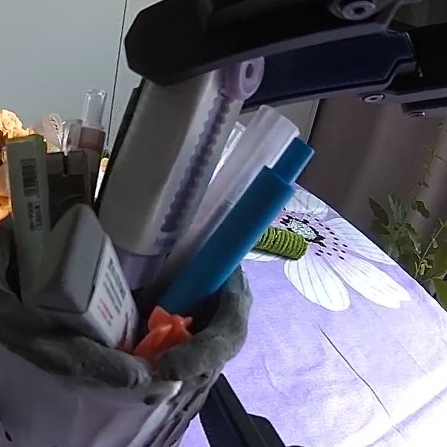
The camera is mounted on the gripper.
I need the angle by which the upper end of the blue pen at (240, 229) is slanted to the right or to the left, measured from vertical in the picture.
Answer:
to the right by 38°
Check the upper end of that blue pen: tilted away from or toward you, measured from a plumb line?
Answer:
away from me
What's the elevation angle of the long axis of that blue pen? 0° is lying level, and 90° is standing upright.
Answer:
65°
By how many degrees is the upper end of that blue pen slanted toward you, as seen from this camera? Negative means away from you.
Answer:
9
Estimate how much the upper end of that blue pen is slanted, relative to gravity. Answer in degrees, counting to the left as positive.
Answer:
-20
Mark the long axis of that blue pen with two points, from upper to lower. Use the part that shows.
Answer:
(305, 143) and (170, 314)
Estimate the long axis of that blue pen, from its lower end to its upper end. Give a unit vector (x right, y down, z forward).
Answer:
(0.61, -0.78, -0.15)
